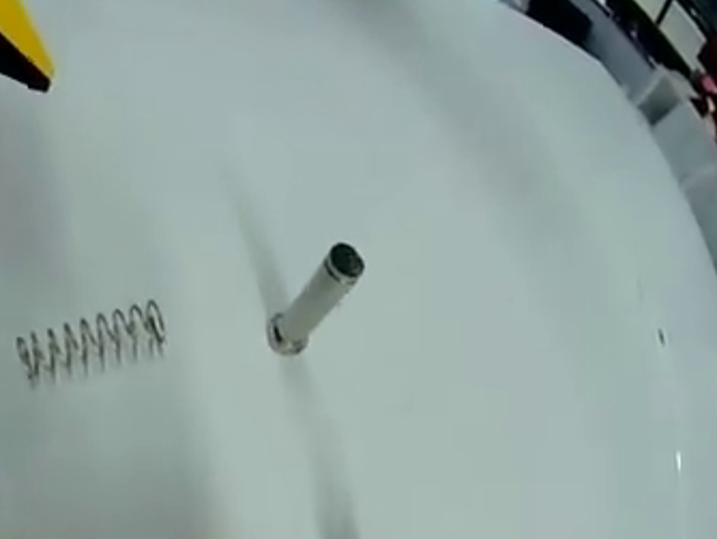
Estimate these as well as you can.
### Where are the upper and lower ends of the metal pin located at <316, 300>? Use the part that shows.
<356, 251> and <273, 349>

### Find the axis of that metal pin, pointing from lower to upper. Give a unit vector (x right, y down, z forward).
x=0.44, y=-0.47, z=-0.77

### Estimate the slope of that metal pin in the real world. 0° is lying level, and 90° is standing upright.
89°

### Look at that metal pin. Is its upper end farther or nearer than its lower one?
Nearer

